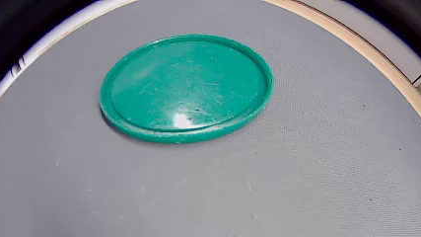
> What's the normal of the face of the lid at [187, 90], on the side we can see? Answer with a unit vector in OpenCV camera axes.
(0.06, -0.56, -0.82)
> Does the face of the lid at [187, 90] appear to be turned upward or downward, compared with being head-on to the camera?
up
